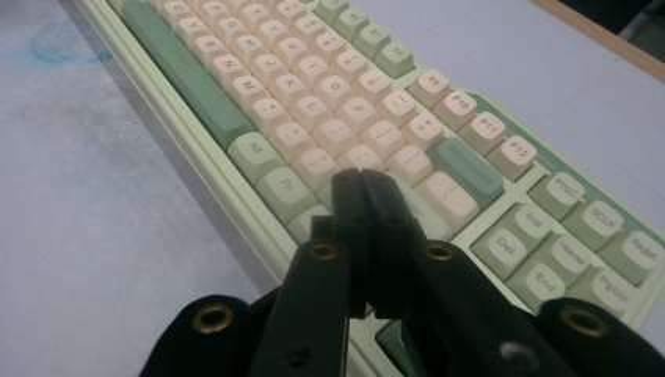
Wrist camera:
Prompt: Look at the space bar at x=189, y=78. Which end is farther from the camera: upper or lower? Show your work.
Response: Ends: upper x=126, y=2; lower x=241, y=139
Axis, lower to upper (right, down, forward): (-0.64, -0.69, 0.34)
Result: upper

